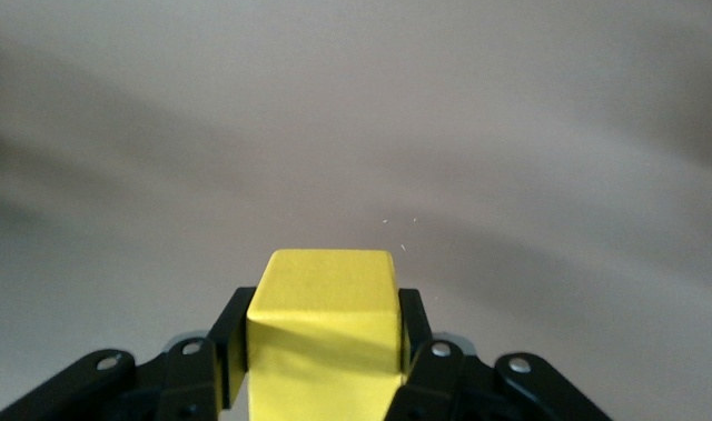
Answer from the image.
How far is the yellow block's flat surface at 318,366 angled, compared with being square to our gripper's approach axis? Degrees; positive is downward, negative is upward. 5
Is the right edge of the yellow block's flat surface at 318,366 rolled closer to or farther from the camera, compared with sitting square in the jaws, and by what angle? 2 degrees farther
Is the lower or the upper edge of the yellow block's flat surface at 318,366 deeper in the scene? lower
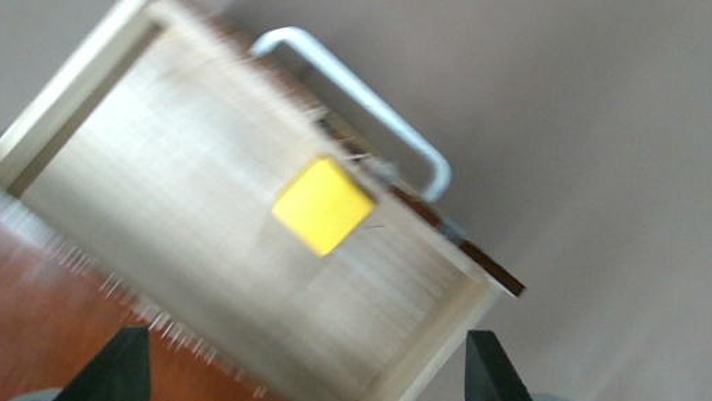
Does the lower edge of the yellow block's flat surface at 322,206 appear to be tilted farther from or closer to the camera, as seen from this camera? farther
